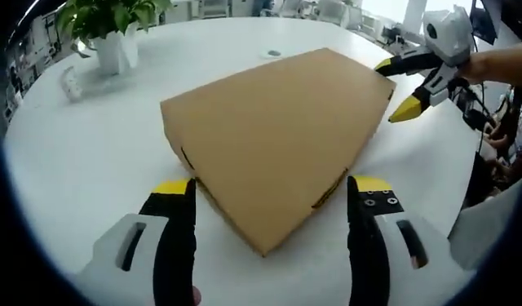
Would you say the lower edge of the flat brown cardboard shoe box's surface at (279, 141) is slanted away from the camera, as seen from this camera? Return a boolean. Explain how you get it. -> Normal (right, down, forward): x=0.06, y=-0.56, z=-0.83
Result: False
